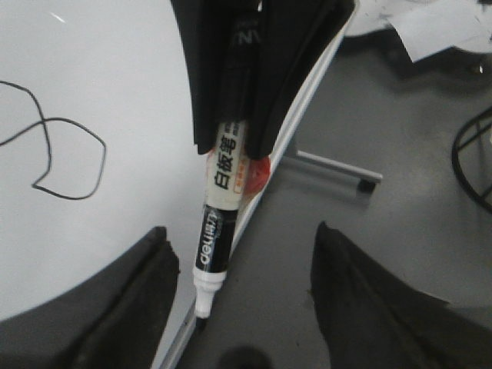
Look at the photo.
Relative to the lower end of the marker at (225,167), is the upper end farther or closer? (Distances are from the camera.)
Closer
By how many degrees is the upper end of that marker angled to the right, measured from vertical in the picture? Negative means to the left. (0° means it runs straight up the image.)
8
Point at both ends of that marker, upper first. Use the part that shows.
(248,11) and (202,325)
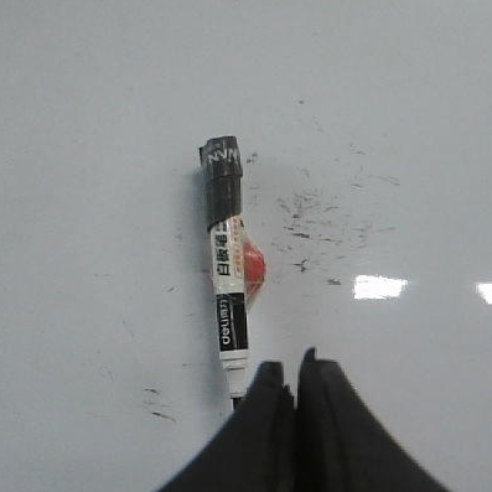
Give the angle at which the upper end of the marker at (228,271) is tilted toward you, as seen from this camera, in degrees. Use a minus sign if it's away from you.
-6
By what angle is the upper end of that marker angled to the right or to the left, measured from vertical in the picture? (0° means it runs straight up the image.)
4° left
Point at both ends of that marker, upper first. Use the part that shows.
(219,137) and (238,405)
